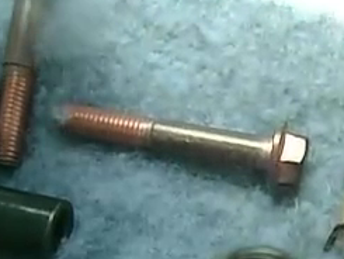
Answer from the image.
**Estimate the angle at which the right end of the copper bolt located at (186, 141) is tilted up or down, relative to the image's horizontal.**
down by 11 degrees

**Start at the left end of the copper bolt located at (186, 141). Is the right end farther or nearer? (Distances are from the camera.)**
nearer

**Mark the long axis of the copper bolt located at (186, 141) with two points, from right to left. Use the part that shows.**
(305, 163) and (58, 117)

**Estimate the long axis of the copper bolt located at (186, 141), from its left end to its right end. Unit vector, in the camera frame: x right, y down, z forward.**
[0.95, 0.17, -0.27]

